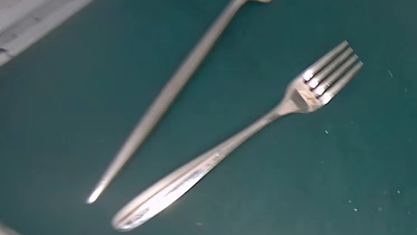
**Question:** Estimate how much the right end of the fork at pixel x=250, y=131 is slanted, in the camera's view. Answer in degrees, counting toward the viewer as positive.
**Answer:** 1

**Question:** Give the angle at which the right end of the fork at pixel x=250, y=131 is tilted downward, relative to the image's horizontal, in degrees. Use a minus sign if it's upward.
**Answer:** -35

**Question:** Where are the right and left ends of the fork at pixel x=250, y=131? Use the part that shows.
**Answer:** x=357, y=56 and x=113, y=227

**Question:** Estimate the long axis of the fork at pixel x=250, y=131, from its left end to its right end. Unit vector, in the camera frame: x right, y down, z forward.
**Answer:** [0.79, -0.61, -0.05]

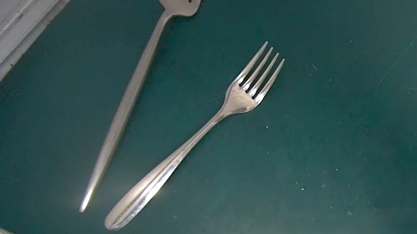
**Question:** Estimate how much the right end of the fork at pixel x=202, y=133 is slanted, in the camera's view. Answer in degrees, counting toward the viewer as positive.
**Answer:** 5

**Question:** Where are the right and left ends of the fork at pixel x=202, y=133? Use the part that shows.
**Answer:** x=281, y=55 and x=106, y=228

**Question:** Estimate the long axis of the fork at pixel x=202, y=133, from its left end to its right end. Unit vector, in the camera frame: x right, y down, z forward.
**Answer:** [0.68, -0.73, -0.03]

